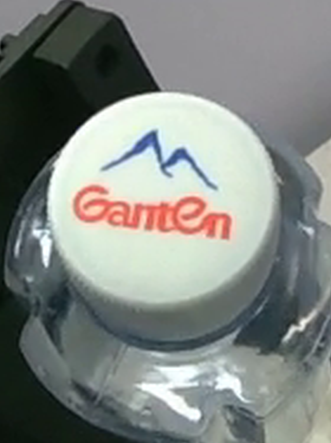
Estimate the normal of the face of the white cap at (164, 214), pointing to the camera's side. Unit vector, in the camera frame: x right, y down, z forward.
[-0.12, -0.23, -0.96]

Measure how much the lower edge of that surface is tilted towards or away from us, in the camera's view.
14 degrees towards us

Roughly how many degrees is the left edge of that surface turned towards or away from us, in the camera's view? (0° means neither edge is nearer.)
7 degrees away from us

